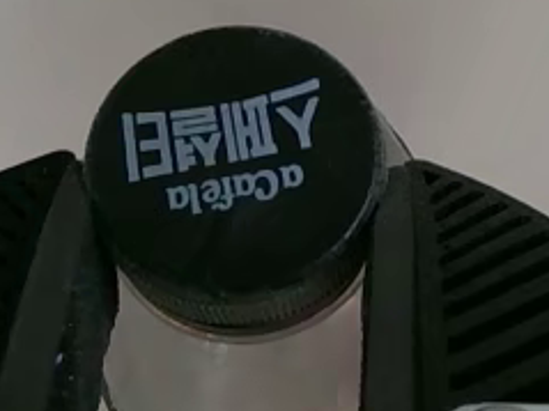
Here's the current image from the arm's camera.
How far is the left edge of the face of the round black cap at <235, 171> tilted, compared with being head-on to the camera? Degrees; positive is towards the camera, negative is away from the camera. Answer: -6
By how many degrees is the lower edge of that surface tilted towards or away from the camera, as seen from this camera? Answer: towards the camera by 25 degrees
